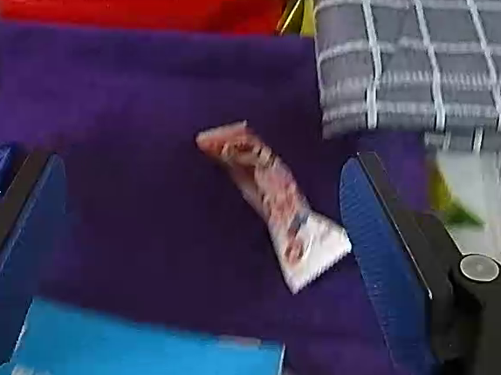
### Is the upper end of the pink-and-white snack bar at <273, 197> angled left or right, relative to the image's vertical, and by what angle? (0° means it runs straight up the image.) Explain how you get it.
Ends: upper <220, 120>; lower <326, 273>
Result: left by 35°

